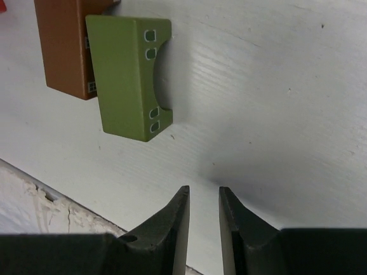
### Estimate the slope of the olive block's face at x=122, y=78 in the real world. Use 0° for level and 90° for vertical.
1°

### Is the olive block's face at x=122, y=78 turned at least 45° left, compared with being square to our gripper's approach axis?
no

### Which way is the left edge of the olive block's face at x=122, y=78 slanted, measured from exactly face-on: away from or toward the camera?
away

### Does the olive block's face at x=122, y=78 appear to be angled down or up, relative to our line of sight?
down

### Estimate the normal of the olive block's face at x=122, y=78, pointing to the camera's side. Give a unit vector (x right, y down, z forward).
[-0.45, 0.35, -0.82]

